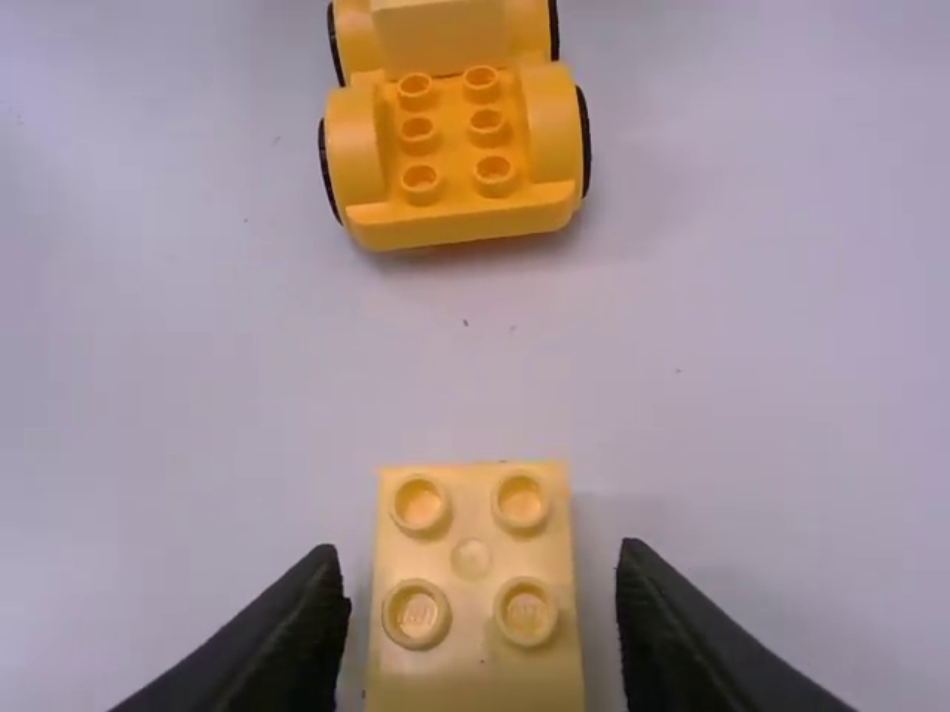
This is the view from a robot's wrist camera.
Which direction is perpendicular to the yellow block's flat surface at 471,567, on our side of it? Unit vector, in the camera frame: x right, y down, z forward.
[-0.09, -0.49, -0.87]

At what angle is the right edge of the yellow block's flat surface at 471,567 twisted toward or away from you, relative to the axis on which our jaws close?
Toward by 4°

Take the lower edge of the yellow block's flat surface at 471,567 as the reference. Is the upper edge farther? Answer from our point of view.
Yep

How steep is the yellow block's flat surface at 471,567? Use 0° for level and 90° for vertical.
1°

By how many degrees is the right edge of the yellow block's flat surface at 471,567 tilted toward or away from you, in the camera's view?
Toward by 5°

